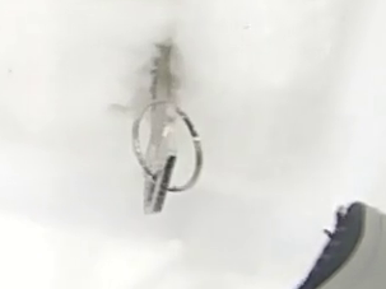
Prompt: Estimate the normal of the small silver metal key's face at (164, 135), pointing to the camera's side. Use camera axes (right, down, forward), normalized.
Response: x=0.06, y=0.31, z=-0.95

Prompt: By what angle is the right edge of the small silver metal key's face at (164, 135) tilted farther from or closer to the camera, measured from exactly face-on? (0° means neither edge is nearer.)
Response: farther from the camera by 1°

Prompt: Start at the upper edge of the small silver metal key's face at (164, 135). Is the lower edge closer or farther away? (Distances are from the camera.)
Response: farther away

